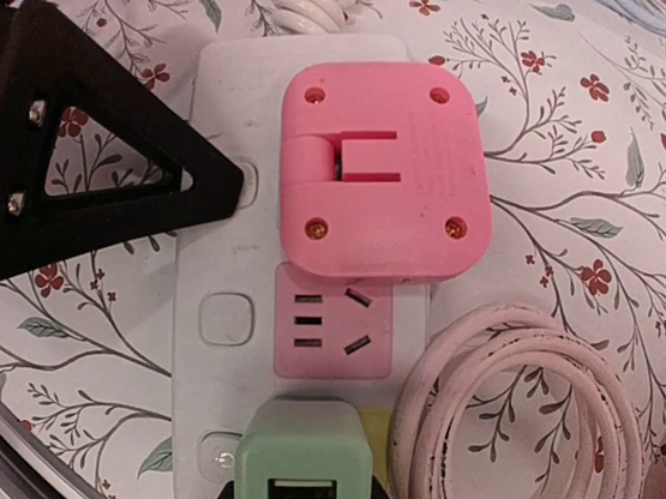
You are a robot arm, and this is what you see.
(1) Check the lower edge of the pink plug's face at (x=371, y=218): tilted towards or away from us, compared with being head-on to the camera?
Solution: Towards us
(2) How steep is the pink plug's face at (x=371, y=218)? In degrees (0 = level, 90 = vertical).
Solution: 1°
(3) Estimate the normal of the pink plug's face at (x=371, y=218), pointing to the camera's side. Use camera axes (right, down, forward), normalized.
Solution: x=-0.01, y=-0.22, z=-0.98
